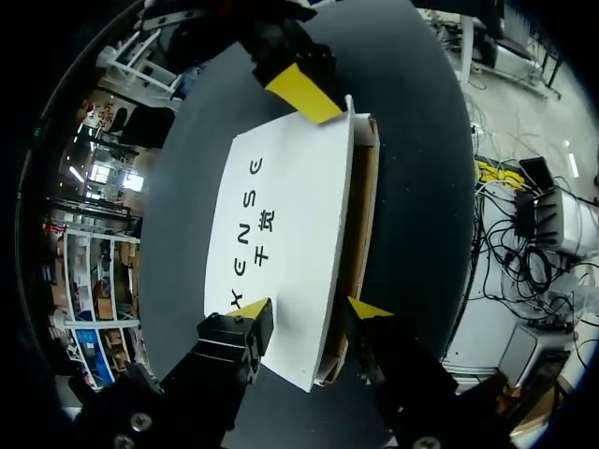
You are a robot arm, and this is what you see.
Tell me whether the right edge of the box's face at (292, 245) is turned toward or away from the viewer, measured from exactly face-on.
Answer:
toward
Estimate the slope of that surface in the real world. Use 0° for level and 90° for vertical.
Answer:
6 degrees
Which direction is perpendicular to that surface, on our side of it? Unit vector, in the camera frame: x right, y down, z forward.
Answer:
(-0.59, -0.16, -0.79)
